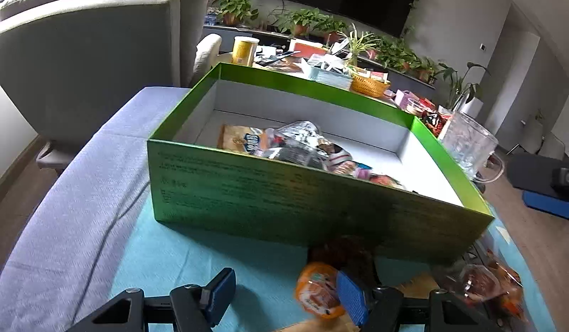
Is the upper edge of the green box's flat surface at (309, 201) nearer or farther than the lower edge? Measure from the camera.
Nearer.
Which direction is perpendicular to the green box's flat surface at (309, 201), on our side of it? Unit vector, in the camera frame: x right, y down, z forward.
x=-0.01, y=0.56, z=-0.83
